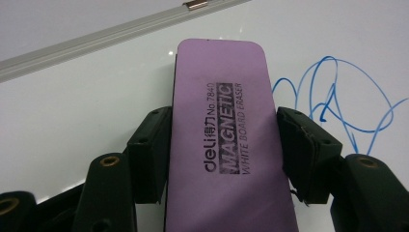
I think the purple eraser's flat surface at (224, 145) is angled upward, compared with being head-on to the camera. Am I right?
yes
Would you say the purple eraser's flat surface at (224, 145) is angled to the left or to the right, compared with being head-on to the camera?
to the right
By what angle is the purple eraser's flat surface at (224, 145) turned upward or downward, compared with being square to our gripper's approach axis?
upward by 44 degrees
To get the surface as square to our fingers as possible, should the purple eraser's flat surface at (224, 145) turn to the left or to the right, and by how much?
turn it to the left by 6 degrees
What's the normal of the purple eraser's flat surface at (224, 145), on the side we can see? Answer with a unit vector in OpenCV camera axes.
x=0.08, y=-0.44, z=-0.89
